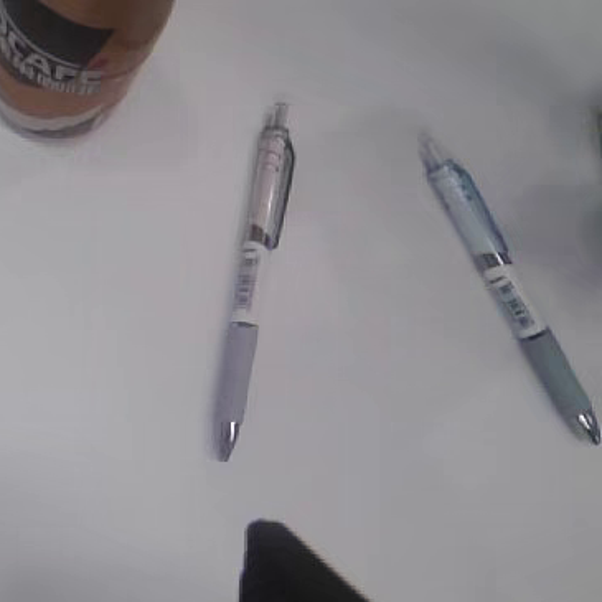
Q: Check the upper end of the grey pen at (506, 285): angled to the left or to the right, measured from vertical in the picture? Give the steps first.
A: Ends: upper (423, 134); lower (594, 445)
Result: to the left
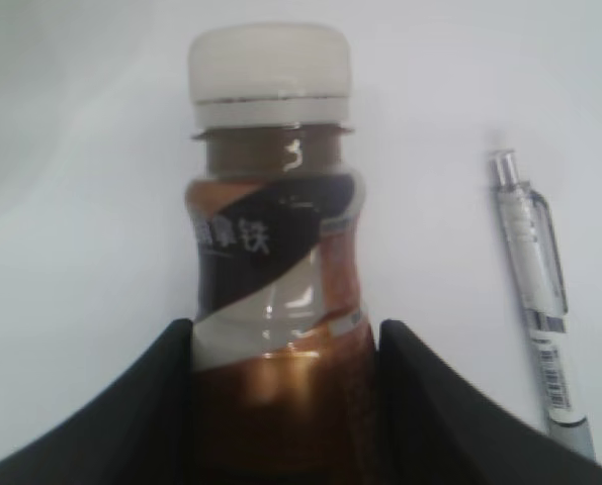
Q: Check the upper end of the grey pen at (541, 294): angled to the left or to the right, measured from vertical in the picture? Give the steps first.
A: Ends: upper (510, 148); lower (575, 459)
Result: to the left
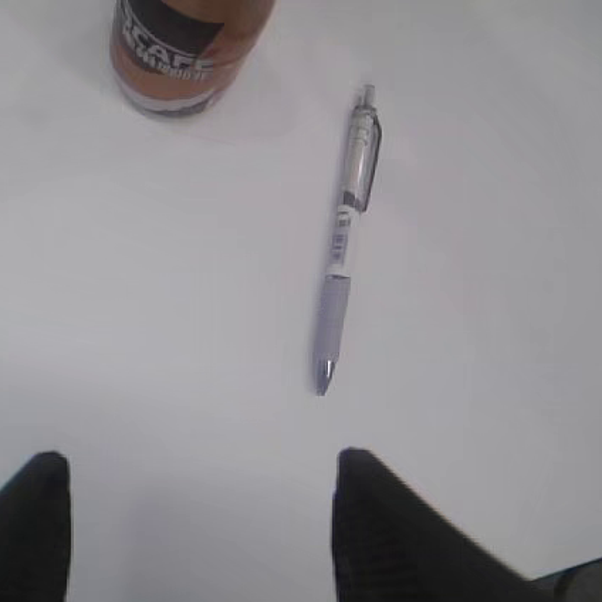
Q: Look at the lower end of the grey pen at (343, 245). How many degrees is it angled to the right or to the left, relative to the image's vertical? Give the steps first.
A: Ends: lower (316, 394); upper (373, 86)
Result: 11° to the left
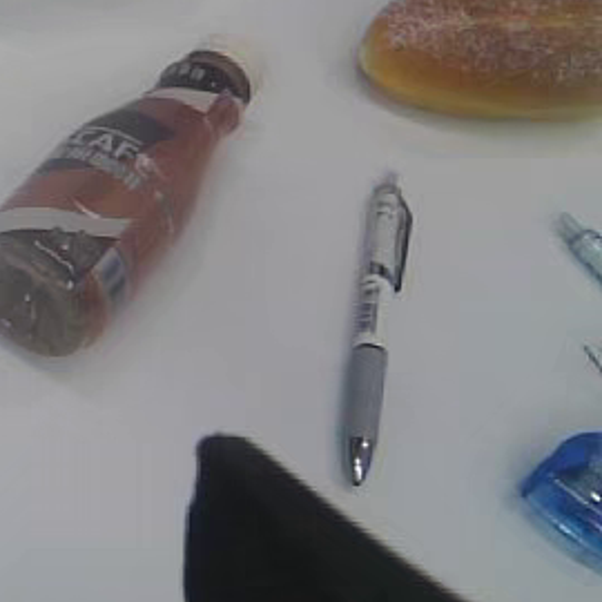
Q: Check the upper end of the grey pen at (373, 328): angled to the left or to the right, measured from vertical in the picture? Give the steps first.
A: Ends: upper (395, 175); lower (350, 482)
Result: to the right
